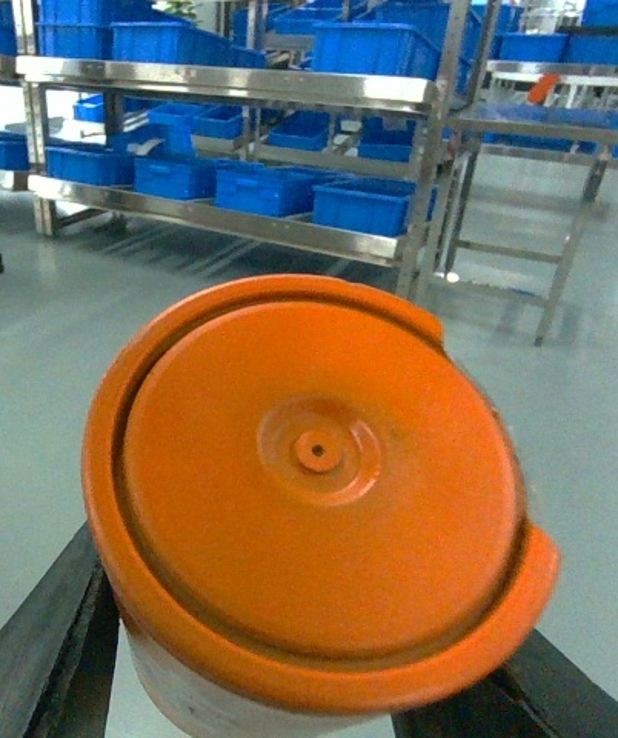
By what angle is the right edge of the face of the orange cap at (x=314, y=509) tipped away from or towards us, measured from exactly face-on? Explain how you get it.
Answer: Normal (right, down, forward): x=0.21, y=-0.24, z=-0.95
Result: Away from us by 13 degrees.
